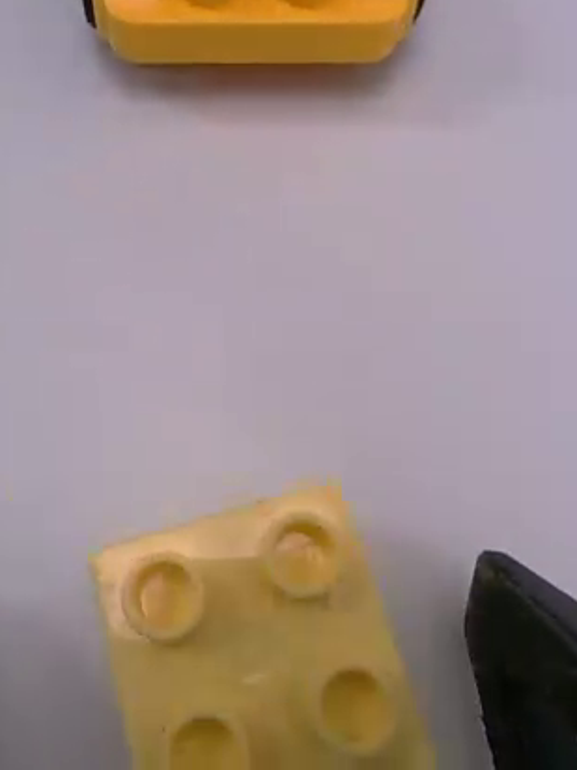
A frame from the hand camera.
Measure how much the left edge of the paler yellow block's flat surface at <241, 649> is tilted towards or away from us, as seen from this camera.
towards us by 4 deg
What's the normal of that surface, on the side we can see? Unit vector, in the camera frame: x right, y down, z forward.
x=0.12, y=-0.36, z=-0.93
